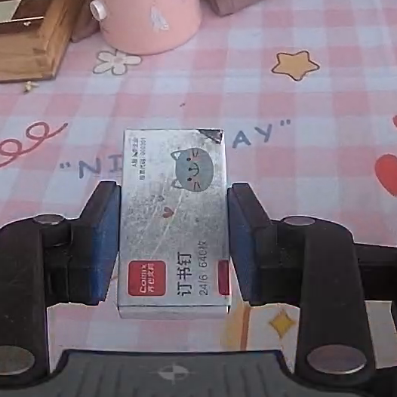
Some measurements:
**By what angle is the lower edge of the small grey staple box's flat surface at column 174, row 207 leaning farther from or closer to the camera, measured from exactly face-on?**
closer by 22 degrees

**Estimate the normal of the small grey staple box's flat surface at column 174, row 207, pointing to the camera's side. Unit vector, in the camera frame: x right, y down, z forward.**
(0.02, -0.38, -0.92)

